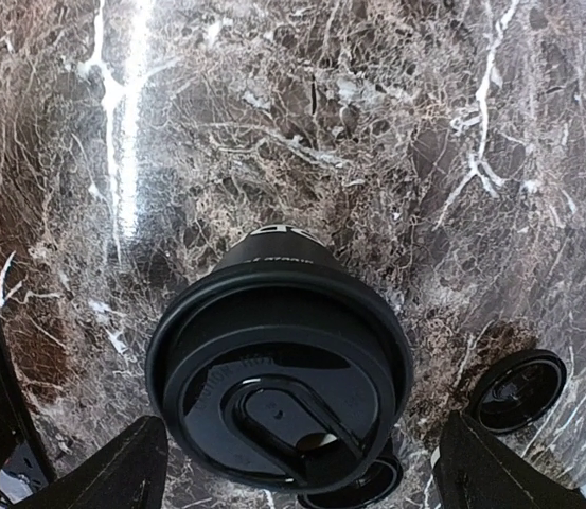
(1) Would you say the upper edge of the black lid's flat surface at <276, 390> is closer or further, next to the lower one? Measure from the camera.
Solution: Closer
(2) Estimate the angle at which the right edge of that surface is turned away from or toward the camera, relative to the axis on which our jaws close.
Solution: Away by 3°
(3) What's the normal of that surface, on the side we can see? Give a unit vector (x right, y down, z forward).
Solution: x=0.02, y=0.39, z=-0.92
